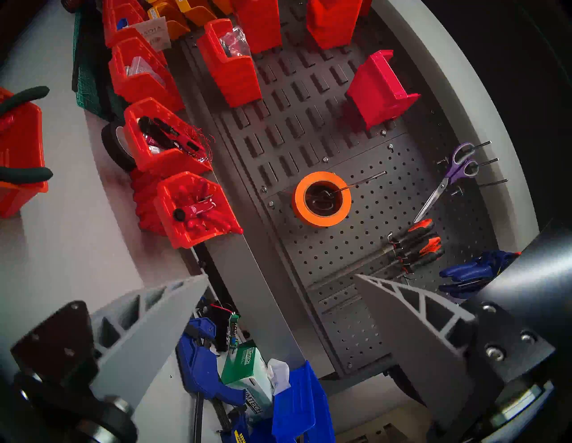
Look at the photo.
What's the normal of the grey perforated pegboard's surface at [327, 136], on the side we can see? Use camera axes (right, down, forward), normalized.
[0.00, 0.01, -1.00]
